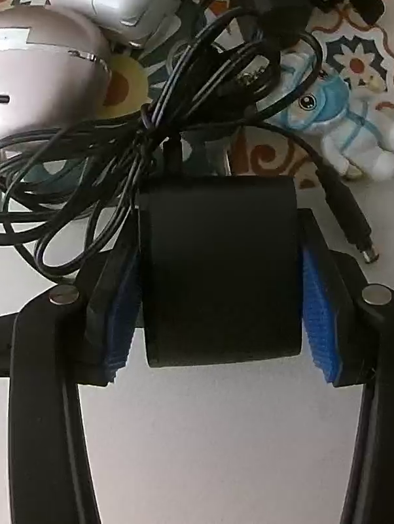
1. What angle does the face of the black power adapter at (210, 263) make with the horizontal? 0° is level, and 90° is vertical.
6 degrees
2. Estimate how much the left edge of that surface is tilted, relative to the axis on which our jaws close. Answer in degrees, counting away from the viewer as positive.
-2
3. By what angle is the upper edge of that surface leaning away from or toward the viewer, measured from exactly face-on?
toward by 6 degrees
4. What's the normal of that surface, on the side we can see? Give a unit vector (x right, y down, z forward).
x=-0.01, y=0.09, z=-1.00
